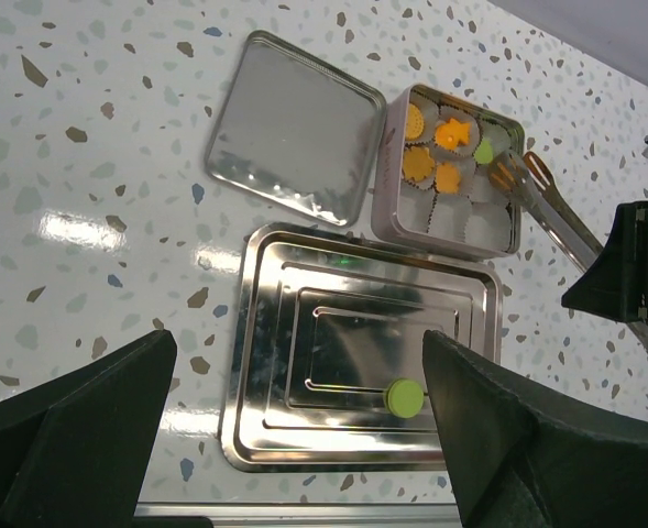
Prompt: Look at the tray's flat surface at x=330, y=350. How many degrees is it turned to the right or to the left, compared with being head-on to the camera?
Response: 24 deg to the right

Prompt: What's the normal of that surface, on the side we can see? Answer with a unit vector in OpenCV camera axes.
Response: x=0.39, y=-0.11, z=-0.91

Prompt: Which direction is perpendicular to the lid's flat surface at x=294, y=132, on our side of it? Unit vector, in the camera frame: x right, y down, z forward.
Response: x=0.39, y=-0.11, z=-0.92

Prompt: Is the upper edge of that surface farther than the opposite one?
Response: yes

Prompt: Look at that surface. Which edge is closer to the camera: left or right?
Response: the left edge

